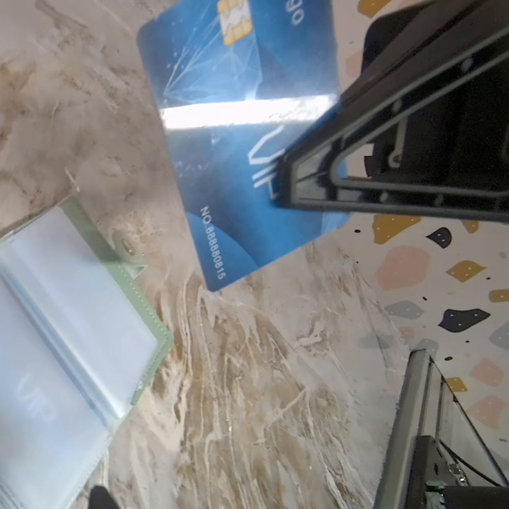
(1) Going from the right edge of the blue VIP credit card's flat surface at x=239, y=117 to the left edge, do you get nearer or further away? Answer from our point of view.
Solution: nearer
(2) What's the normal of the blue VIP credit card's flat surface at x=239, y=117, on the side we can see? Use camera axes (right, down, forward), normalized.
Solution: x=0.55, y=0.21, z=-0.81
